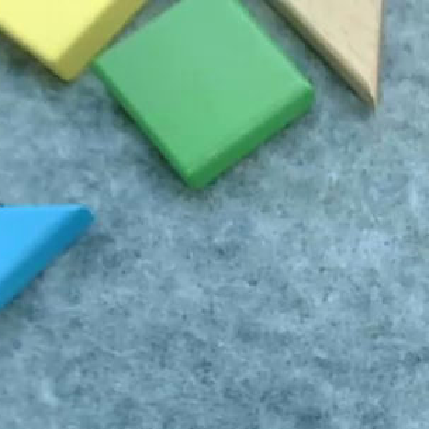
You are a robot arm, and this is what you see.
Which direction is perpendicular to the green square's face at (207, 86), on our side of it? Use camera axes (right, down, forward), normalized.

(-0.26, -0.31, -0.92)

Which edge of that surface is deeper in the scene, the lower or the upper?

the upper edge

